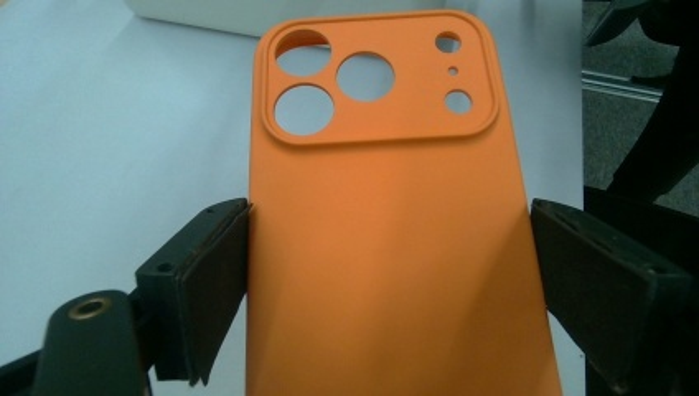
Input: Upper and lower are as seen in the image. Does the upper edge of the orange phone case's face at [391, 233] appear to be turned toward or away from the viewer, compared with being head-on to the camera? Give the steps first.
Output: Normal (right, down, forward): [-0.01, -0.28, -0.96]
Result: Away from the viewer.
